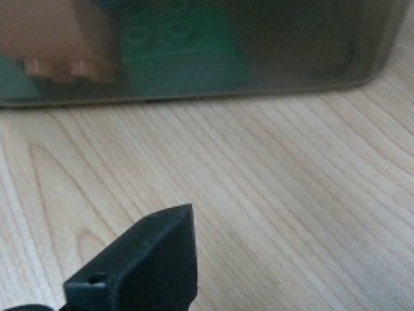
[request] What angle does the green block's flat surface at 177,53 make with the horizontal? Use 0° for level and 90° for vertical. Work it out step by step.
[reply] Normal (right, down, forward): (-0.02, 0.78, -0.63)
Up: (-0.16, -0.63, -0.76)
Result: 89 degrees
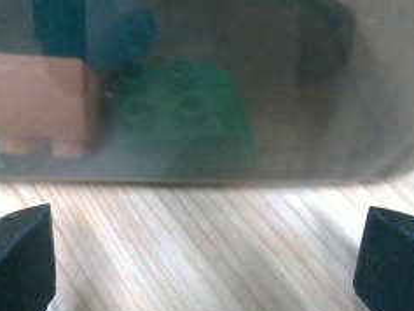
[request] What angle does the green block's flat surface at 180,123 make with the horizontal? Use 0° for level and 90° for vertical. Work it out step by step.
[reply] Normal (right, down, forward): (0.07, 0.84, -0.53)
Up: (0.13, -0.62, -0.78)
Result: 84 degrees
